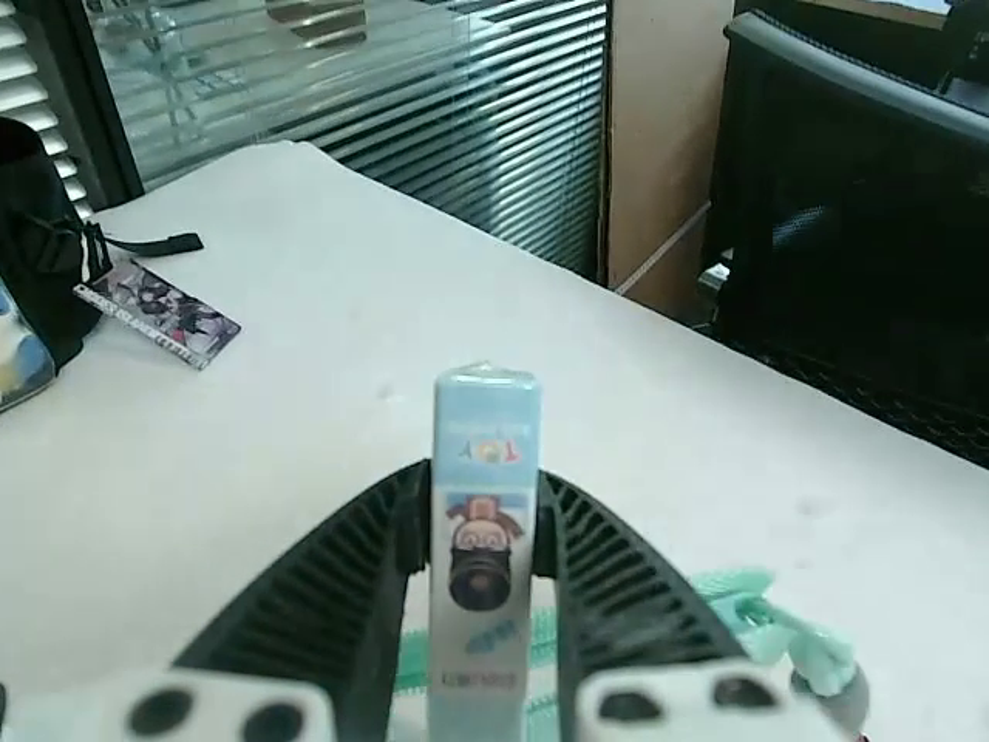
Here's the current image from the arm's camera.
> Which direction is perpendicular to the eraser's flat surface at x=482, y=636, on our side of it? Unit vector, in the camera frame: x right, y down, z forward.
[0.00, 0.18, -0.98]
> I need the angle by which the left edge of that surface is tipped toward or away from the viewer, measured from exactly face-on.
away from the viewer by 1 degree
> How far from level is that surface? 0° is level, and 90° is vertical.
58 degrees
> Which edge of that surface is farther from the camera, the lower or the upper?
the lower edge
